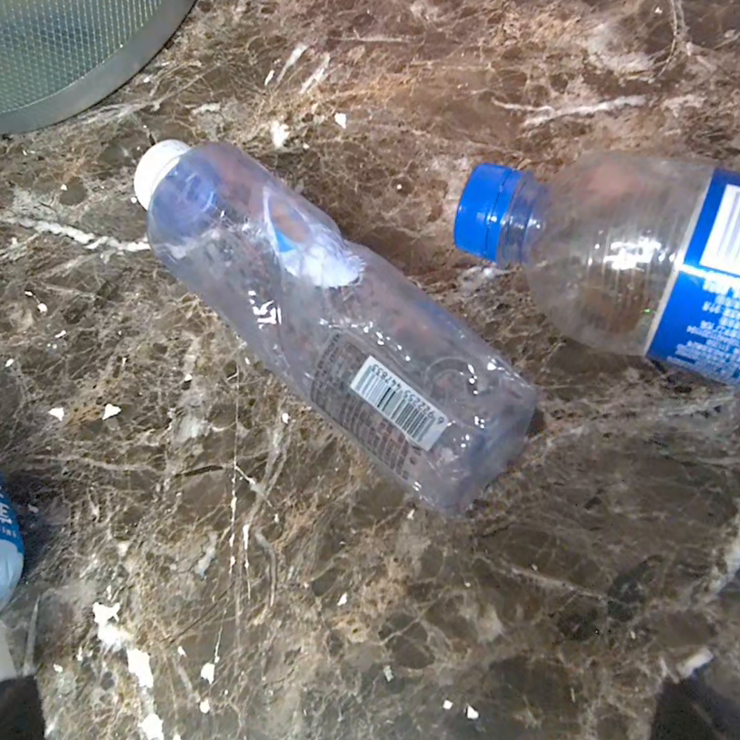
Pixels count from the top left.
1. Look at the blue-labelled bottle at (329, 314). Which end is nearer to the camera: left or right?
Right.
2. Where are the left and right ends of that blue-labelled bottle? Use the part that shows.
(147, 151) and (504, 469)
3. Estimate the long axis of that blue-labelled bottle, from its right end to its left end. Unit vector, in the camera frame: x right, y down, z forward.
(-0.71, -0.60, 0.37)
